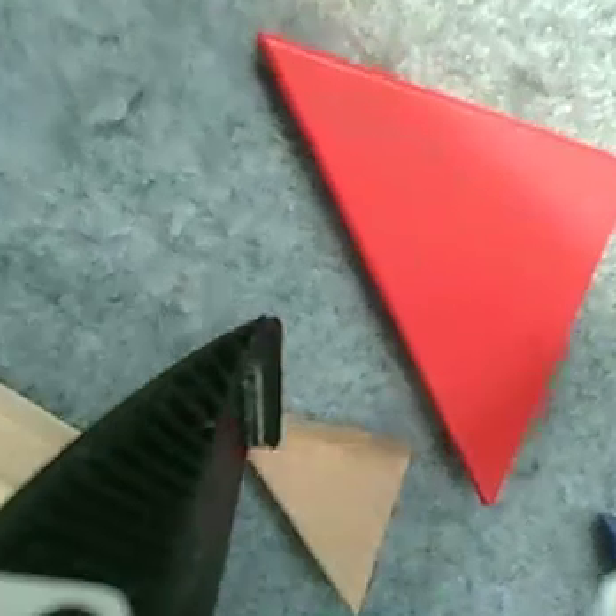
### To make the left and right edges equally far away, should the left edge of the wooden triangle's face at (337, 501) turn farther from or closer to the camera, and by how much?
turn it 8 degrees farther from the camera

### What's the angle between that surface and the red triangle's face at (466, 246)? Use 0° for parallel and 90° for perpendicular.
1 degree

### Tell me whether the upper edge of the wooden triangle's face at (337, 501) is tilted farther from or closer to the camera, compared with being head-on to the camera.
closer to the camera

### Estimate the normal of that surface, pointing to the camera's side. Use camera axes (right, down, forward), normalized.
[0.08, 0.34, -0.94]

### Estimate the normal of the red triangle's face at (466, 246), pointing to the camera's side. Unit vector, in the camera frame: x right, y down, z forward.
[0.06, 0.34, -0.94]

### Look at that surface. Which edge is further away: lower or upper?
the lower edge

